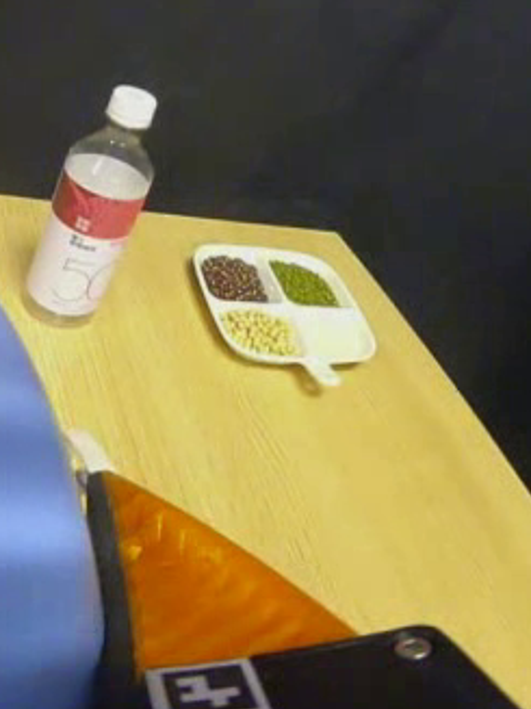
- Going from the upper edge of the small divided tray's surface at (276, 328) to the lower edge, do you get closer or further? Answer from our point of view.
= Closer.
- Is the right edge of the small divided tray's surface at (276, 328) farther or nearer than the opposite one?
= Farther.
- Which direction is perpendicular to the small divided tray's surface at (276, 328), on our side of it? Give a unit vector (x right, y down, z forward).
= (0.41, -0.65, -0.64)
